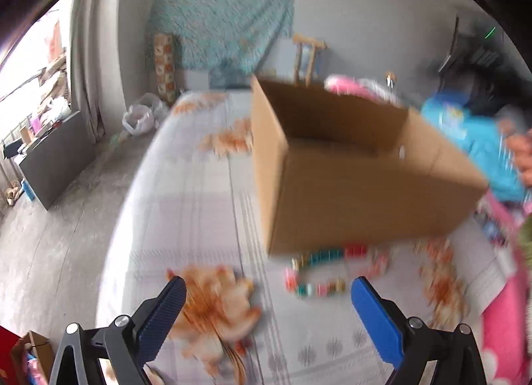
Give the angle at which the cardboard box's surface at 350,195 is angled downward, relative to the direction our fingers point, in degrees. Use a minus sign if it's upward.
38
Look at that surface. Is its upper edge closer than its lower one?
Yes.
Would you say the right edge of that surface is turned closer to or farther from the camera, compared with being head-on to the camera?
Farther from the camera.
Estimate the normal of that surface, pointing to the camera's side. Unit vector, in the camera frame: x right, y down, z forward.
[0.16, 0.69, -0.70]
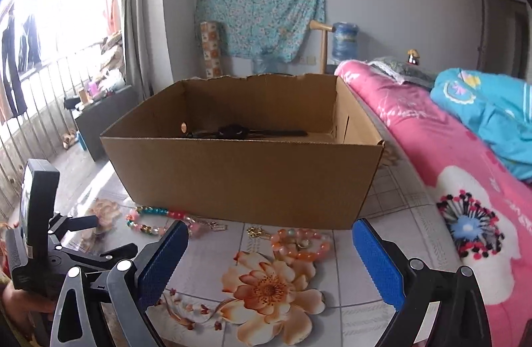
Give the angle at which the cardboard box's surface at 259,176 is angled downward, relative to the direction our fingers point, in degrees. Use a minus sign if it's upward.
24
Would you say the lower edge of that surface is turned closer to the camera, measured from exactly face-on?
No.
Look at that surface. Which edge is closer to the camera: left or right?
The right edge.
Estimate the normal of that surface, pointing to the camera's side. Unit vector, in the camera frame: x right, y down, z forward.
[-0.16, 0.64, -0.75]
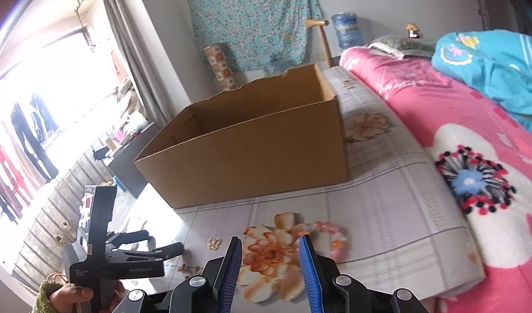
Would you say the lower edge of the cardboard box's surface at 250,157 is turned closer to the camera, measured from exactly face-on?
No.
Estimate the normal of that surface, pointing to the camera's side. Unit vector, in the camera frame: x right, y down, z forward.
[-0.12, 0.61, -0.79]
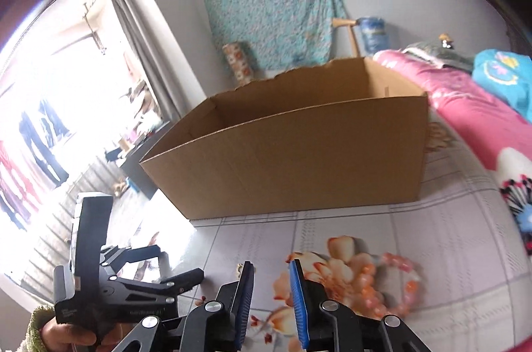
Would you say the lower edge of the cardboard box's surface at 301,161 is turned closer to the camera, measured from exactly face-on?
No.
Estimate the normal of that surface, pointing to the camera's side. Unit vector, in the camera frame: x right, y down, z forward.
[-0.19, 0.66, -0.72]
